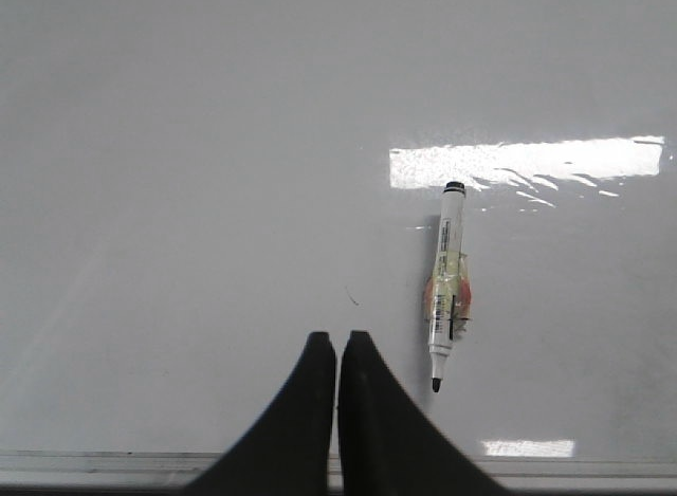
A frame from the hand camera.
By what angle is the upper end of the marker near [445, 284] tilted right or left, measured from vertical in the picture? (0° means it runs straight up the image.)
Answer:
right by 6°
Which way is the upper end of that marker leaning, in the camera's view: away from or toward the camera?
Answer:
away
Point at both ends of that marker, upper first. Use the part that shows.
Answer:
[455, 182] and [435, 391]
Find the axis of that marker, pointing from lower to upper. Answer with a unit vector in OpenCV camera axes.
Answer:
[0.17, -0.93, 0.32]
